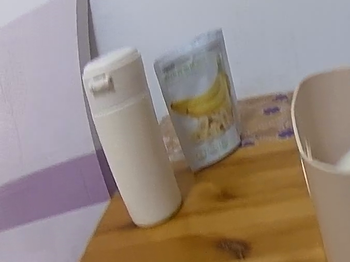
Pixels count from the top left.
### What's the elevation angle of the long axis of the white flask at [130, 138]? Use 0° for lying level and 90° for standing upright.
88 degrees

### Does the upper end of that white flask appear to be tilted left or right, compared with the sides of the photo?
left

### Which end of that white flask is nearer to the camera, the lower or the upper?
upper

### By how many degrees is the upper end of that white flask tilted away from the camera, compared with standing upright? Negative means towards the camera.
-2

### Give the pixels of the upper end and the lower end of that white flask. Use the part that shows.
[109, 52] and [161, 222]

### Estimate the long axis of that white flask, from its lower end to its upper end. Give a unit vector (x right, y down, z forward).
[-0.27, -0.89, -0.36]

